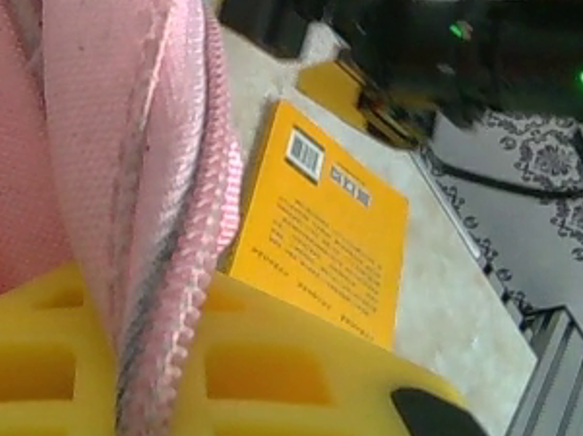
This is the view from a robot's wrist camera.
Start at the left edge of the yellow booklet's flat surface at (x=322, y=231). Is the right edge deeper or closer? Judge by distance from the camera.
deeper
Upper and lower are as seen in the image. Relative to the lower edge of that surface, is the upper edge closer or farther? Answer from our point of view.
farther
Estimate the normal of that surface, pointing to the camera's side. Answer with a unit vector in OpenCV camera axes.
(0.70, -0.30, -0.65)
